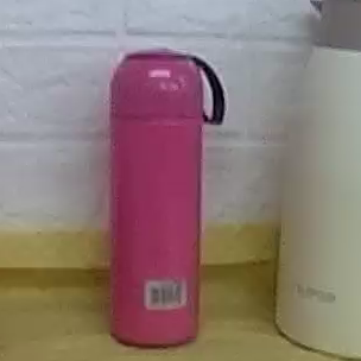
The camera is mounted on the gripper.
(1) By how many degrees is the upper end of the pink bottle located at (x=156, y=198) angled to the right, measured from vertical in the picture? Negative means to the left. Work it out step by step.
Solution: Ends: upper (x=165, y=50); lower (x=148, y=346)
Result: 3
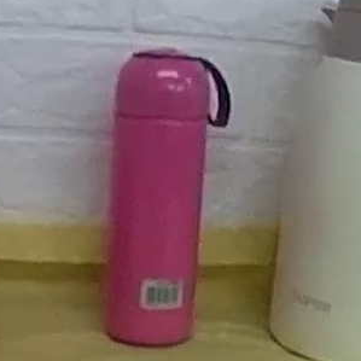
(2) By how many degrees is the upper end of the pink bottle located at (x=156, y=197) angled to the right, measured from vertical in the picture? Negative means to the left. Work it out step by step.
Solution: Ends: upper (x=166, y=50); lower (x=146, y=345)
Result: 4
